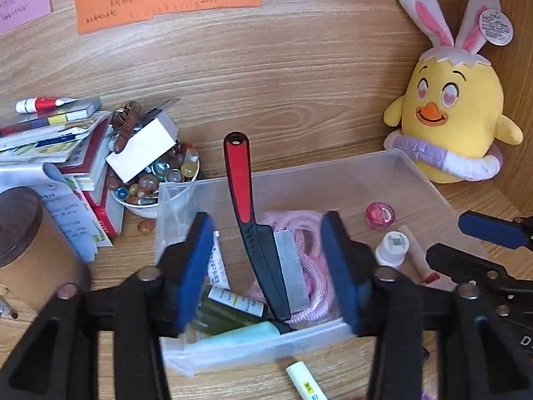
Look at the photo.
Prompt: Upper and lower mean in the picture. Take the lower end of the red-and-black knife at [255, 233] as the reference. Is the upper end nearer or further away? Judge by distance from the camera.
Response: Further away

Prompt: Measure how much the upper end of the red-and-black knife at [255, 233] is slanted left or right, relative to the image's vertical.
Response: Left by 17 degrees

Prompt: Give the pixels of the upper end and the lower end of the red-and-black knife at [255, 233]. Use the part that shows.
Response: [226, 133] and [287, 331]

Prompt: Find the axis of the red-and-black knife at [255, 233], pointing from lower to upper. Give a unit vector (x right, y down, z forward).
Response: [-0.29, -0.91, 0.29]

